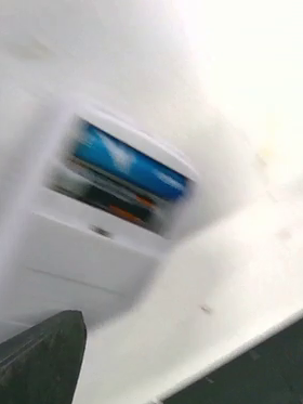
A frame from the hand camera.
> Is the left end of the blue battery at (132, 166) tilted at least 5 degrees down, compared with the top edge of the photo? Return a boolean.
False
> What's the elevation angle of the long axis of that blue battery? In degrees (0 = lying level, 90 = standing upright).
3 degrees
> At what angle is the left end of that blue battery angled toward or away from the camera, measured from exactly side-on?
Toward by 28 degrees
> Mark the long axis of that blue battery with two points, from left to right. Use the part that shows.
(78, 137) and (184, 194)
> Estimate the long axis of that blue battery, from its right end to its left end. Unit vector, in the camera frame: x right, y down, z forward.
[-0.77, -0.38, -0.52]
